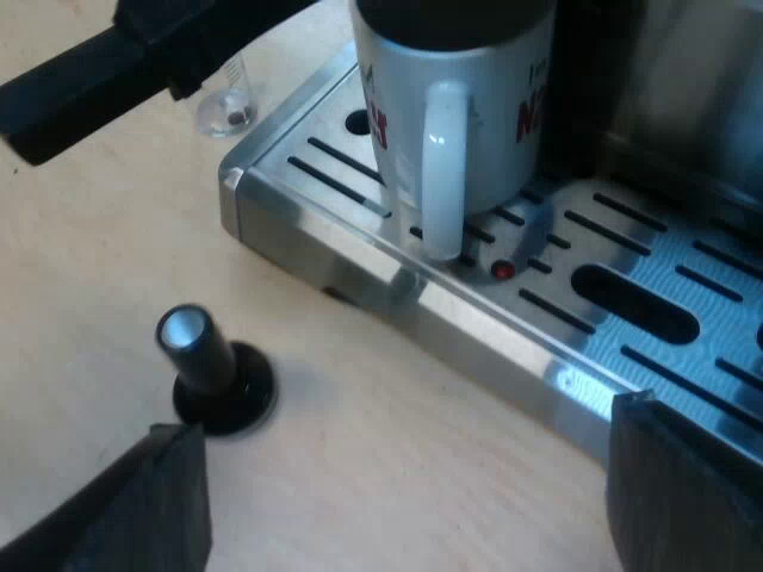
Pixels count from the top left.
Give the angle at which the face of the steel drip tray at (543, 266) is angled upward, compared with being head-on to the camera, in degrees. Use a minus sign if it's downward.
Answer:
34
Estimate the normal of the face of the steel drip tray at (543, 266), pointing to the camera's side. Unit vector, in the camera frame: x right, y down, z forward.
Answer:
[-0.10, -0.53, -0.84]
